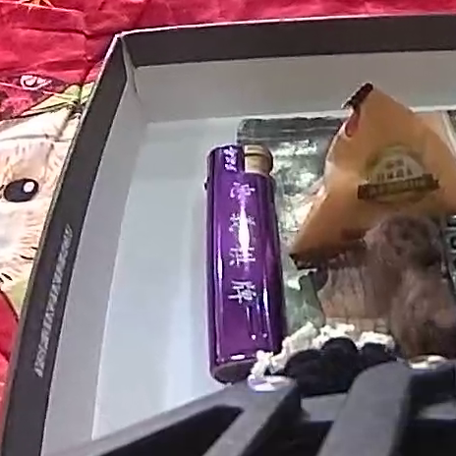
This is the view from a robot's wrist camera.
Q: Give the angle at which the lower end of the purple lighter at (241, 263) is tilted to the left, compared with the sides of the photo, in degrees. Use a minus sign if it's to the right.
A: -3
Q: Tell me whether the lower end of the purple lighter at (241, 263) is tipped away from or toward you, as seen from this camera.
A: toward me
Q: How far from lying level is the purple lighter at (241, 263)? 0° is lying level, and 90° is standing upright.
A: 0 deg
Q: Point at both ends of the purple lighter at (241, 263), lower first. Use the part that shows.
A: (249, 381) and (238, 144)
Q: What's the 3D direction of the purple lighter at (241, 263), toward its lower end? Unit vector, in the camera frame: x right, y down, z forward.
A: x=0.01, y=0.73, z=-0.68
